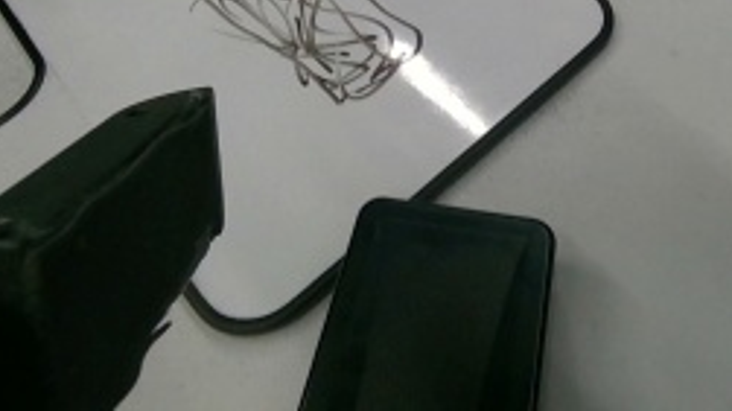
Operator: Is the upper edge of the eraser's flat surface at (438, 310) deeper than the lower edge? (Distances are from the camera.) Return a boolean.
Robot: true
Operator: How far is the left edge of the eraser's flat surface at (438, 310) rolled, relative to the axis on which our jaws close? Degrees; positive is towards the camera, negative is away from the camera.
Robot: -6
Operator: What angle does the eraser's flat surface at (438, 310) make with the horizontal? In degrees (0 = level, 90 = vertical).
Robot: 1°
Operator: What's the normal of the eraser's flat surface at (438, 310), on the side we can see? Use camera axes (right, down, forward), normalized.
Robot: [-0.21, -0.44, -0.87]
